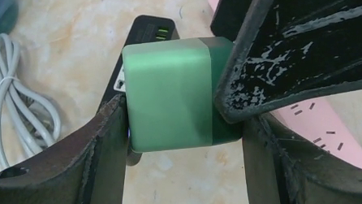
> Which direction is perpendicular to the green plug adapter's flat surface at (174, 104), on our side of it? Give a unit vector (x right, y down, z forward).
(0.12, 0.40, -0.91)
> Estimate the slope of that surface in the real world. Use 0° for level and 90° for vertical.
49°
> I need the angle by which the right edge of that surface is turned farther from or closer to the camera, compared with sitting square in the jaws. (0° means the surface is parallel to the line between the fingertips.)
farther from the camera by 8°
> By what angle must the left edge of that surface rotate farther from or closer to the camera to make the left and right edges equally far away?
turn it farther from the camera by 7°
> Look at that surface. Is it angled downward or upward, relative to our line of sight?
downward
